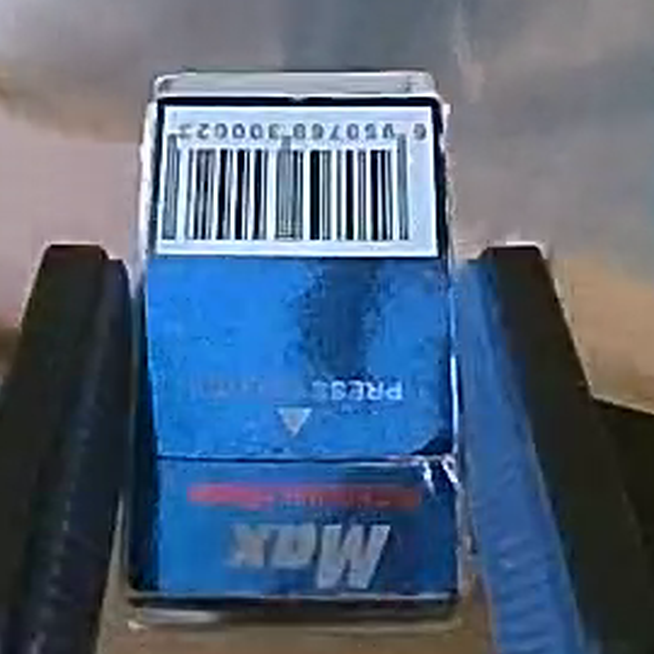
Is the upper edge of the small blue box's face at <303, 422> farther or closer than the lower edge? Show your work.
Normal (right, down, forward): x=0.03, y=-0.30, z=-0.95
Result: Farther
